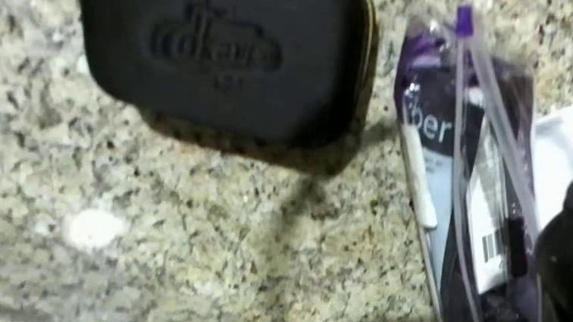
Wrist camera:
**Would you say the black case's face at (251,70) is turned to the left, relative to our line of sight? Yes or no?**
Yes.

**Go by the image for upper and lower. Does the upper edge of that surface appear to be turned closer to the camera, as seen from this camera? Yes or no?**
Yes.

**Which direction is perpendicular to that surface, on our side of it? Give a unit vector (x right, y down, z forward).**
[-0.19, 0.32, -0.93]

